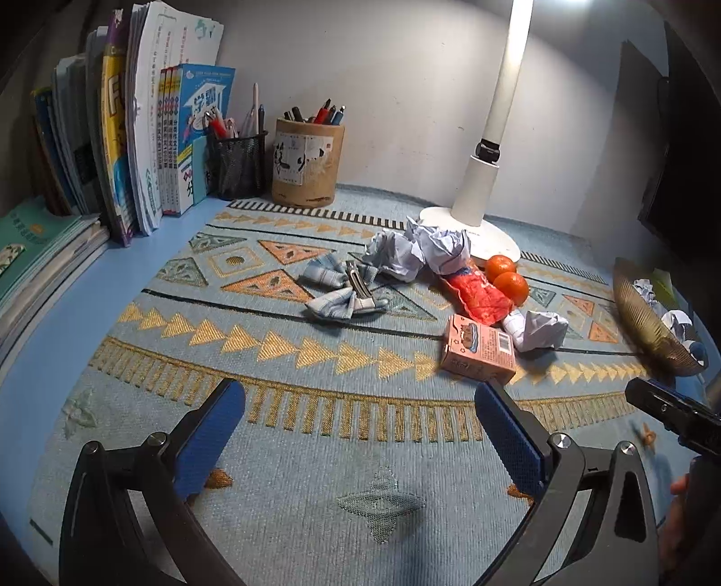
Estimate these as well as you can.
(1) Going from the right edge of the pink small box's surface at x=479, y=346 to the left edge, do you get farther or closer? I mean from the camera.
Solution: Closer
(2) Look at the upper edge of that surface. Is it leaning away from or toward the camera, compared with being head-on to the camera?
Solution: Away from the camera
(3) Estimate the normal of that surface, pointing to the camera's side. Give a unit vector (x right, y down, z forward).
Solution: x=0.16, y=-0.75, z=-0.65
